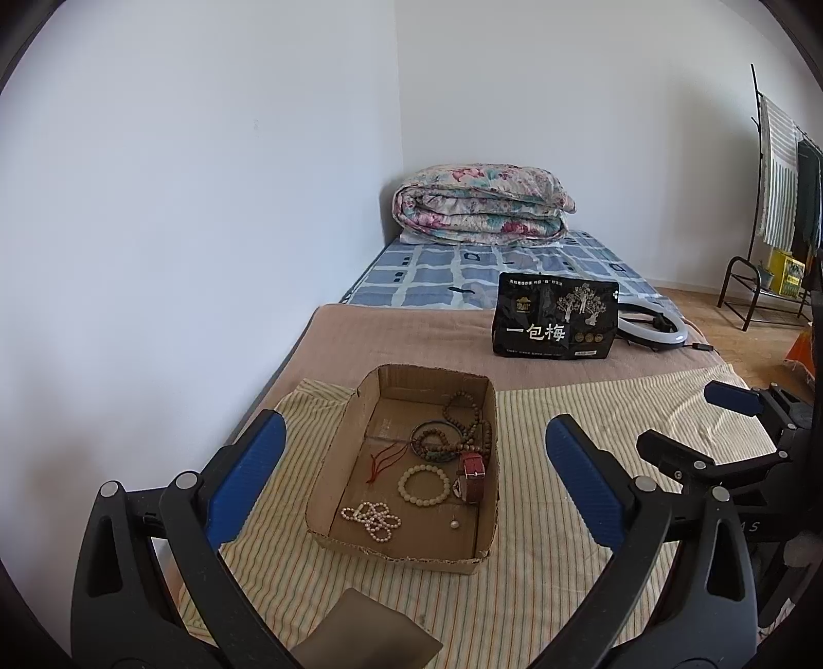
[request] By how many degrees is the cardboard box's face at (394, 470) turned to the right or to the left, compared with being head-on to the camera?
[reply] 5 degrees left
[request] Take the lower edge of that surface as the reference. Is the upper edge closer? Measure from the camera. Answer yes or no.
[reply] no
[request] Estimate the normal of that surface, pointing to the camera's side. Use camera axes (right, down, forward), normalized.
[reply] (-0.03, -0.84, -0.54)
